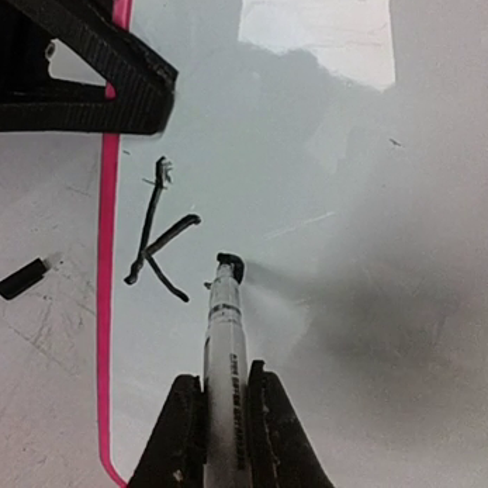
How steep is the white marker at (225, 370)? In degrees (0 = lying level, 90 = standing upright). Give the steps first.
Ends: lower (227, 487); upper (224, 253)
Axis, upper to lower (right, down, forward): [0.04, 0.46, -0.89]
Up: [-0.04, -0.55, -0.83]
Result: 29 deg
